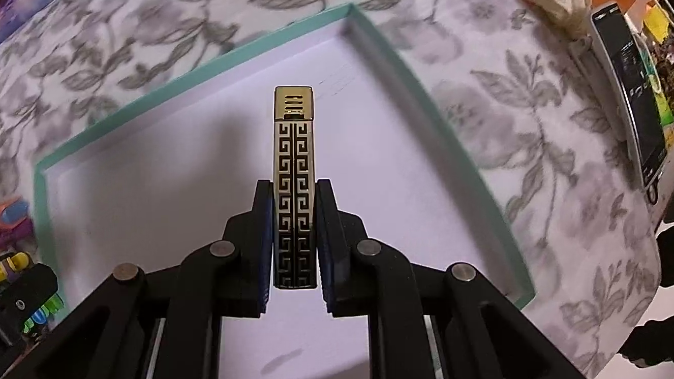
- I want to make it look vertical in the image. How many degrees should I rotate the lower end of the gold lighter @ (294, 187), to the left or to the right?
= Turn it to the left by 1 degree.
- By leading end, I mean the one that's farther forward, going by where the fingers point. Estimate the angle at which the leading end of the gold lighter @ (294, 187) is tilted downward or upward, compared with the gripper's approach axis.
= Upward by 54 degrees.
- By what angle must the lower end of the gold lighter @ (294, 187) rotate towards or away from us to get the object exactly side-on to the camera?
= Turn it away from us by 7 degrees.
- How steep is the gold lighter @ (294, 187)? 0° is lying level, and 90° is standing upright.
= 5 degrees.
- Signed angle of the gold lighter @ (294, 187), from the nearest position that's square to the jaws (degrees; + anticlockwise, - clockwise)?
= 1
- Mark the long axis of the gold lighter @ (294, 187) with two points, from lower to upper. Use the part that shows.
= (295, 288) and (292, 86)
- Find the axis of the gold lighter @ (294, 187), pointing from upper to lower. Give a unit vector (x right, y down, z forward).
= [0.05, 0.99, -0.10]
